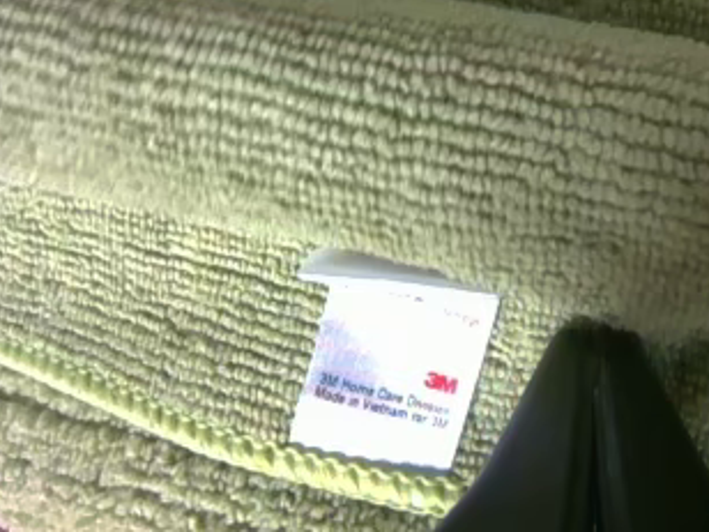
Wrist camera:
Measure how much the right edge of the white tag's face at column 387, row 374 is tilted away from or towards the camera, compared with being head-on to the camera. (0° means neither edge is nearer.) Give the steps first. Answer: Normal (right, down, forward): [-0.50, 0.31, -0.81]
Result: towards by 30°
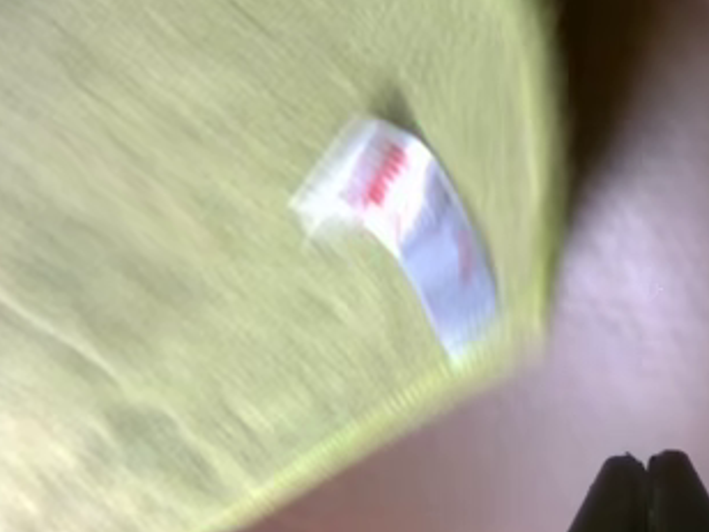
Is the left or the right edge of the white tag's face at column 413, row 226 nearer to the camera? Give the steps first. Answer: Normal (right, down, forward): [-0.50, 0.55, -0.68]
Result: right
